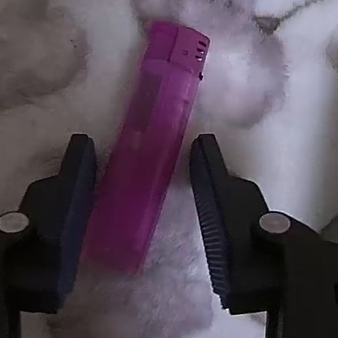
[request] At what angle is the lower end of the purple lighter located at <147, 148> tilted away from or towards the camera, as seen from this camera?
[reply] Towards the camera by 7 degrees
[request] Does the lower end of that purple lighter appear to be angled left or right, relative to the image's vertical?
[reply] Left
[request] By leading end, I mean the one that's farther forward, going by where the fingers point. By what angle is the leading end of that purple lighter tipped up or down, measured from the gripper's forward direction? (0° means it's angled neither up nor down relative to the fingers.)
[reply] Up by 54 degrees
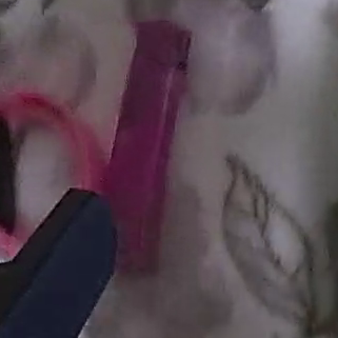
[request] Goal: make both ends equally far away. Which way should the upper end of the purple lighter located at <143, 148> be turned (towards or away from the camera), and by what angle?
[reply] Turn it towards the camera by 8 degrees
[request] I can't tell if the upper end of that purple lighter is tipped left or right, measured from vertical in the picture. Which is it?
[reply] Right
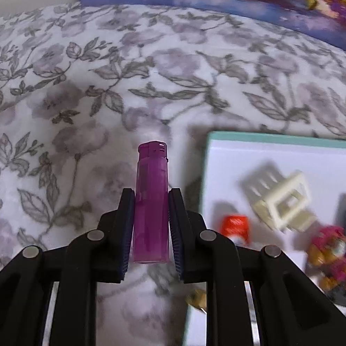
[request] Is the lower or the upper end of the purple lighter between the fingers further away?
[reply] The upper end
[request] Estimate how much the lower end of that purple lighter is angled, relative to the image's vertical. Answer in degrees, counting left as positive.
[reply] 2
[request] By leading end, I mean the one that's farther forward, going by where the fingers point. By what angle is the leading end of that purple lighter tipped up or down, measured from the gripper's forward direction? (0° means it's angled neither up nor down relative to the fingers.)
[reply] Up by 46 degrees
